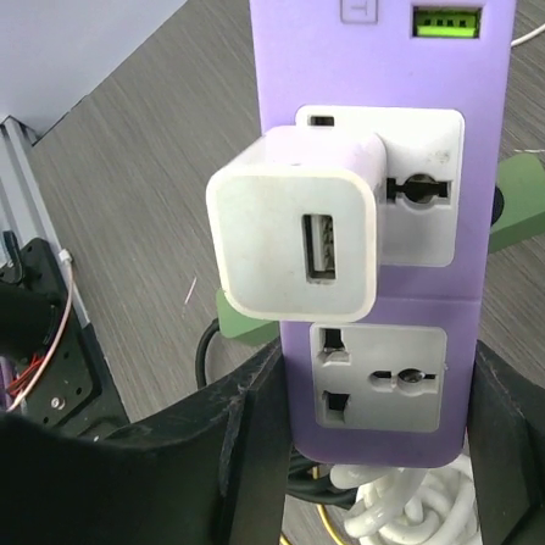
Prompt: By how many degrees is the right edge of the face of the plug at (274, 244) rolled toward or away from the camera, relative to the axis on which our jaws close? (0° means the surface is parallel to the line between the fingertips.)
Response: 2° toward the camera

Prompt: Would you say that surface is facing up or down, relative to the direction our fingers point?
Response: Up

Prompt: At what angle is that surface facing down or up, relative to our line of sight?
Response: 22° down

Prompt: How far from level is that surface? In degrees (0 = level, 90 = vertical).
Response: 47°

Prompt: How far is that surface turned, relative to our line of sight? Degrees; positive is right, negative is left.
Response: -15

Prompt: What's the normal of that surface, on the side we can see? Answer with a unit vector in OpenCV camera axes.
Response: x=-0.25, y=0.41, z=-0.88

